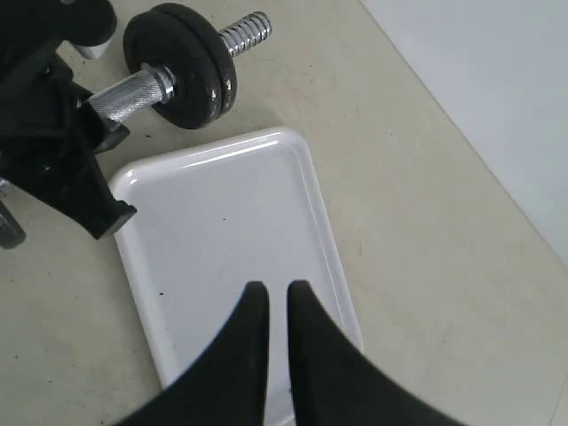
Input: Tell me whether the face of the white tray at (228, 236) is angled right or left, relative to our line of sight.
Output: Right
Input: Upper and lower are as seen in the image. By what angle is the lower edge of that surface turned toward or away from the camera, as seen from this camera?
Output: 0°
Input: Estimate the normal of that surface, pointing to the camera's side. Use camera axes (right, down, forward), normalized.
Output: x=0.50, y=-0.05, z=-0.87
